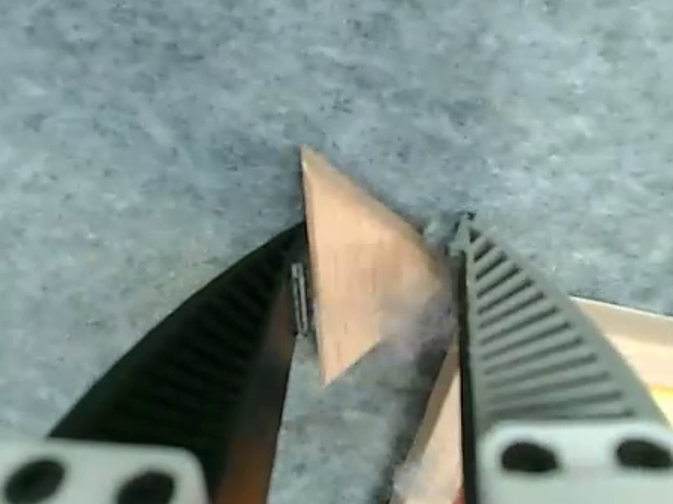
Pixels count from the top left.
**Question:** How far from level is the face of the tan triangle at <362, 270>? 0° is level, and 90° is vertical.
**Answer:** 5°.

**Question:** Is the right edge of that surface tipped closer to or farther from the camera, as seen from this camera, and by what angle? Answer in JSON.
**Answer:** {"direction": "farther", "degrees": 2}

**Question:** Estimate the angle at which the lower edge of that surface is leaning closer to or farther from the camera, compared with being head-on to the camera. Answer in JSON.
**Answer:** {"direction": "farther", "degrees": 40}

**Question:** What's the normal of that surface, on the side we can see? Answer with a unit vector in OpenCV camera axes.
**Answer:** x=0.00, y=0.63, z=-0.78

